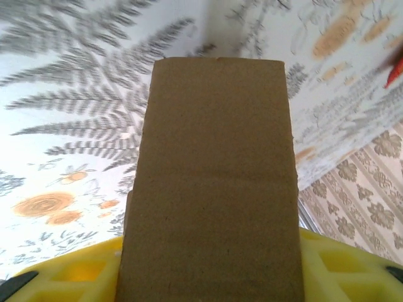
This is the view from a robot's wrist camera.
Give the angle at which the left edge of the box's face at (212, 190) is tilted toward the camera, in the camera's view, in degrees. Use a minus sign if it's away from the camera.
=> 4
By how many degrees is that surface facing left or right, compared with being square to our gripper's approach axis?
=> Right by 4°
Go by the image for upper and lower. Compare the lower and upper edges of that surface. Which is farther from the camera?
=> The upper edge
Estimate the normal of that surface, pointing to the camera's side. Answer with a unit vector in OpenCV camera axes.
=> (0.02, -0.31, -0.95)
